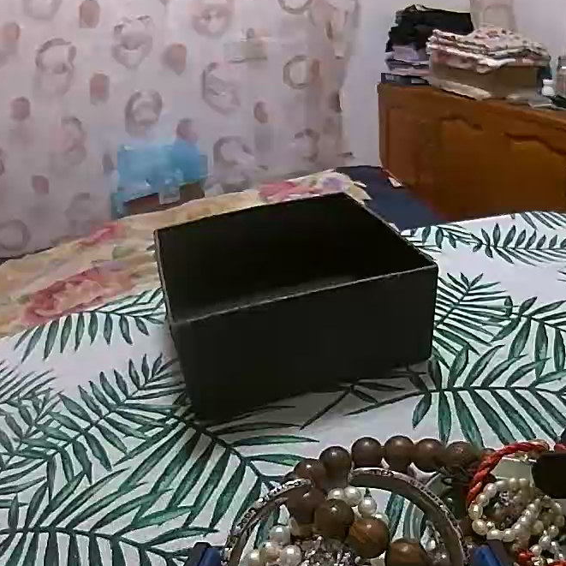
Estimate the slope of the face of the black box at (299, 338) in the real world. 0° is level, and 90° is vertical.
90°
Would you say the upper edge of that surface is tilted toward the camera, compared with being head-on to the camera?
Yes
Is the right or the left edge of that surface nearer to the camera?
The left edge
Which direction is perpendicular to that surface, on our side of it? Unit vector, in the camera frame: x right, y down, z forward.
[0.28, 0.42, -0.86]
